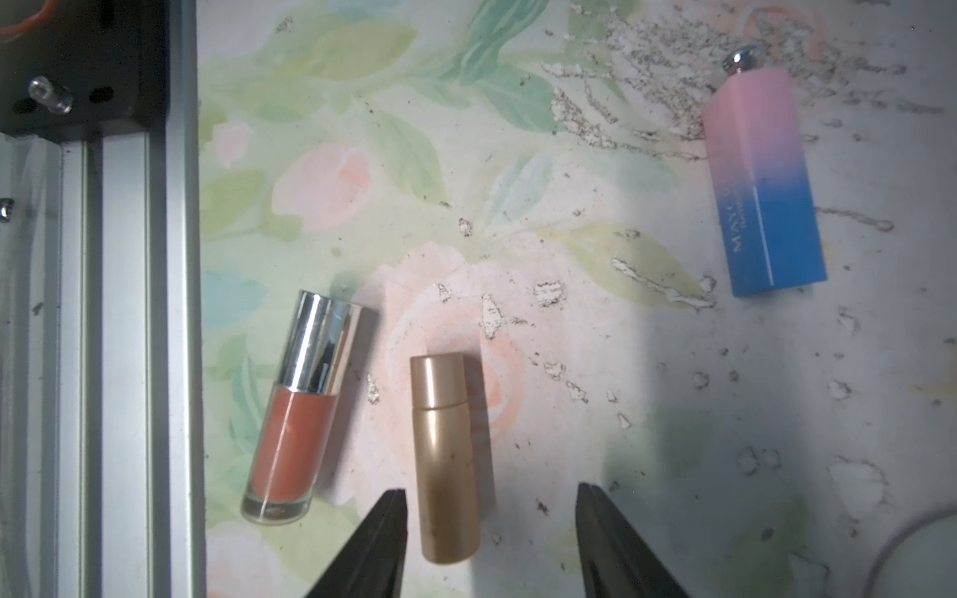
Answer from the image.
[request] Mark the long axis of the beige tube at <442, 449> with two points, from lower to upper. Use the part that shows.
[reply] <451, 563> and <435, 354>
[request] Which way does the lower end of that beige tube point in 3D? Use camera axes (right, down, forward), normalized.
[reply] [0.09, 0.99, -0.11]
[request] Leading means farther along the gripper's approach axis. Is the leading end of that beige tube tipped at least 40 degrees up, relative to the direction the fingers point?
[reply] Yes
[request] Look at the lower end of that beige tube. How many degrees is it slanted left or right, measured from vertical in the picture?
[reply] Right by 5 degrees
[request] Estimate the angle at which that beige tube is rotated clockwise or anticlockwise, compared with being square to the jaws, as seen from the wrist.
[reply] Anticlockwise by 7 degrees
